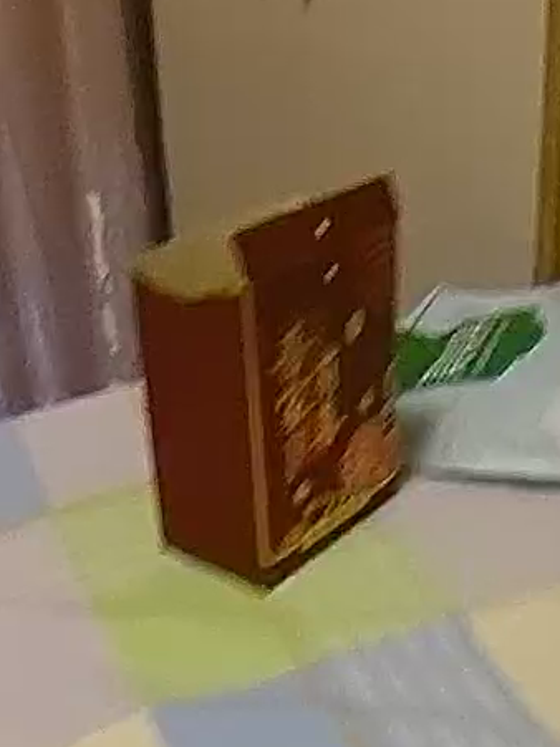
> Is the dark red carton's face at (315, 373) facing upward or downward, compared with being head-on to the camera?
downward
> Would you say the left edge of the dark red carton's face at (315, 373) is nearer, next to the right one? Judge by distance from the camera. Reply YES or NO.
YES
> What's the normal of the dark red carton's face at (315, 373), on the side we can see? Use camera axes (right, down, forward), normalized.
x=0.75, y=0.22, z=-0.62
